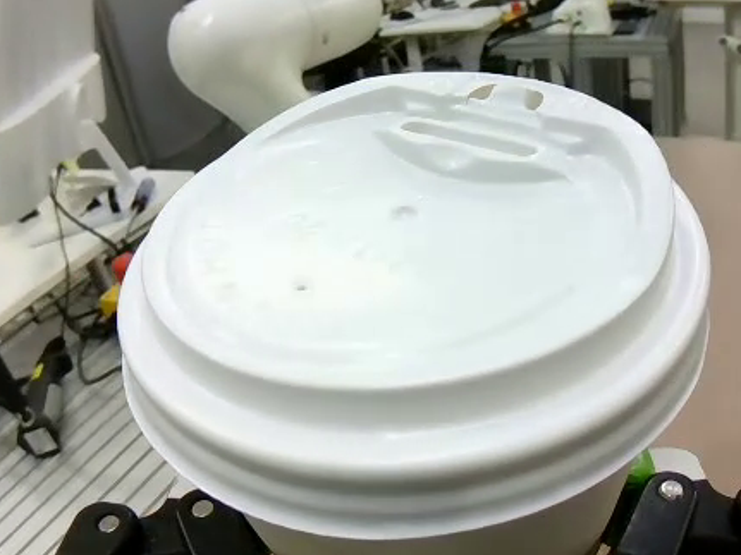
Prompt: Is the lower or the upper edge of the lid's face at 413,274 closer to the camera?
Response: the lower edge

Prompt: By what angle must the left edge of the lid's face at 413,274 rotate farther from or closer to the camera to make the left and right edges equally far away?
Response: turn it closer to the camera by 9°

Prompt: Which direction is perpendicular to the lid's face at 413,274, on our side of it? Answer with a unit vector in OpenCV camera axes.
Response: x=-0.15, y=-0.75, z=-0.65

